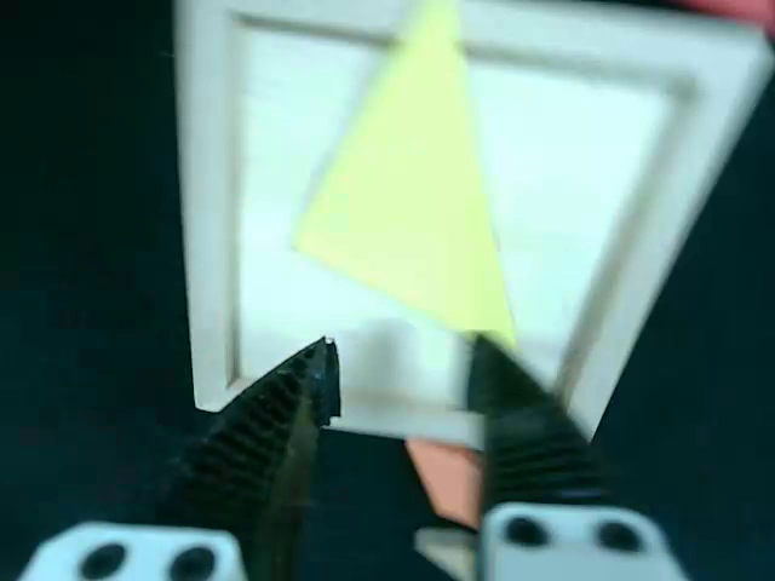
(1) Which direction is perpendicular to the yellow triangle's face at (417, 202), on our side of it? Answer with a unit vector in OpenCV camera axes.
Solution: x=0.00, y=0.49, z=-0.87
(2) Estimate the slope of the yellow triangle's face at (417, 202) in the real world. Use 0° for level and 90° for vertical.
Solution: 1 degree
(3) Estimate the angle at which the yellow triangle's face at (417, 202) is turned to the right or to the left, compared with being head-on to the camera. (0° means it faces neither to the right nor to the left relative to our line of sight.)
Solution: right by 3 degrees
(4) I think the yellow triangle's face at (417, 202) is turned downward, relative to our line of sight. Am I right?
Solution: yes
